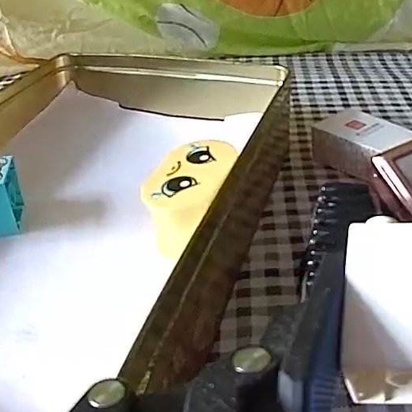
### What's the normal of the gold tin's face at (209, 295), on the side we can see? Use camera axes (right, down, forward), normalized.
x=0.93, y=0.10, z=-0.35

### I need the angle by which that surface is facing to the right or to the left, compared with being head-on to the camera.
71 degrees right.

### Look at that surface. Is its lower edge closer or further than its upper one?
Further.

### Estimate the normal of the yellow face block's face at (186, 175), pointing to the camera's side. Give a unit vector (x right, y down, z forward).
x=-0.17, y=-0.80, z=-0.58

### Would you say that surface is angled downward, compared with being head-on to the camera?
Nope.

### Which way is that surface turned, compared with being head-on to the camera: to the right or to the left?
Left.

